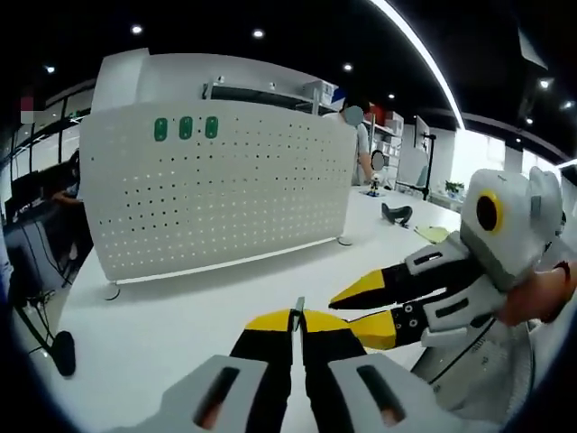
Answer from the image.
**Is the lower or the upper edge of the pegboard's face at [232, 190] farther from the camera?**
lower

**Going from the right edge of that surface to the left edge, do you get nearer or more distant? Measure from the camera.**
nearer

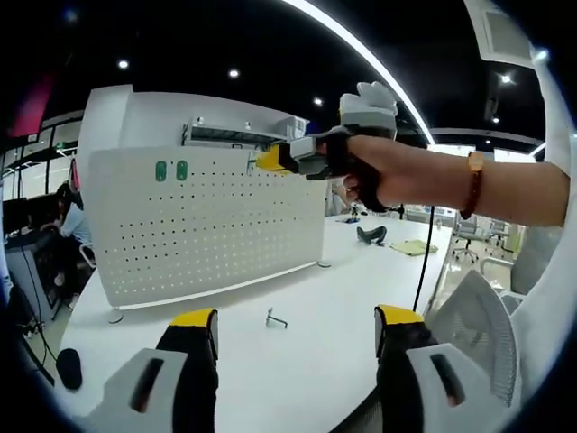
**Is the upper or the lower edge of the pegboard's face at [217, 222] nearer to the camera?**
upper

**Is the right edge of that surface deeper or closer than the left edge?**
deeper

